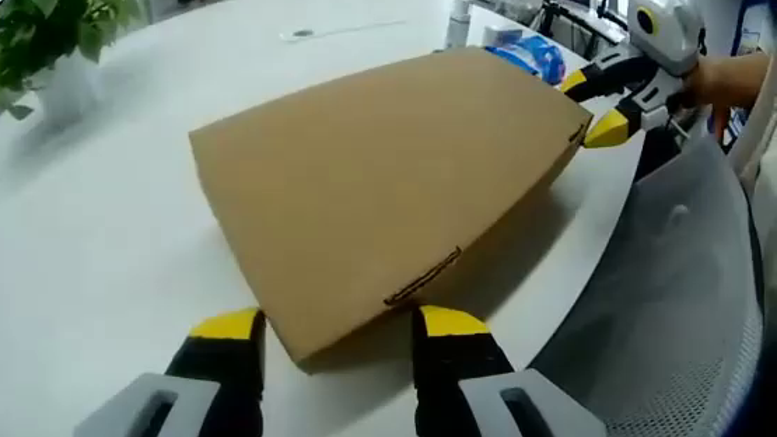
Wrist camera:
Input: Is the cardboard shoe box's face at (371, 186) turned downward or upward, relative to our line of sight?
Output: Up.
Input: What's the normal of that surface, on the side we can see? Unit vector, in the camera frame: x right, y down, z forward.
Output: (0.11, -0.58, -0.81)
